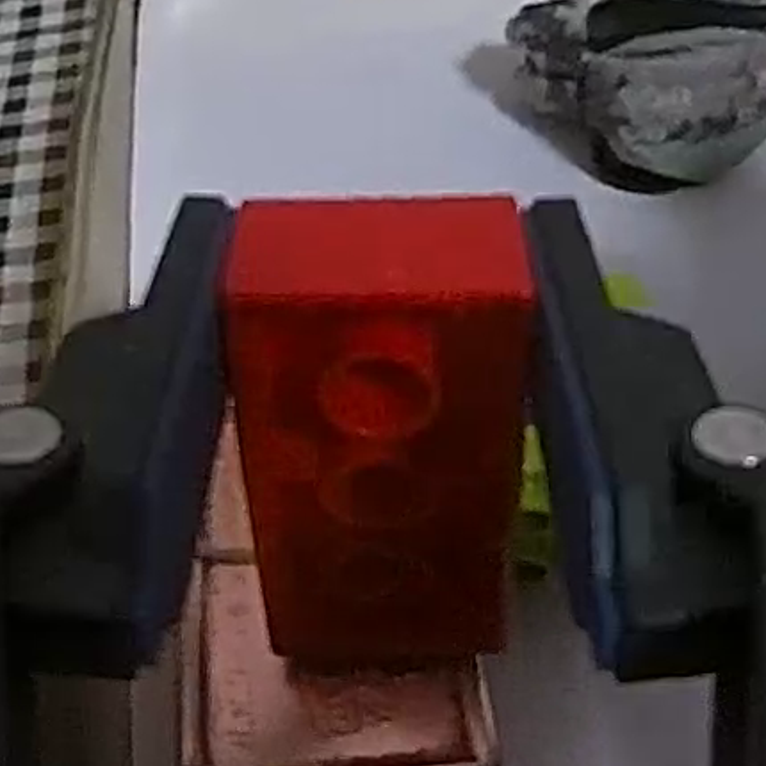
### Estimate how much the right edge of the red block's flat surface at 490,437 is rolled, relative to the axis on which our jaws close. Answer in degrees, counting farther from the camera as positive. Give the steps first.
Normal (right, down, forward): (-0.02, 0.67, -0.74)
Line between the fingertips: (1.00, 0.00, 0.02)
Result: -2

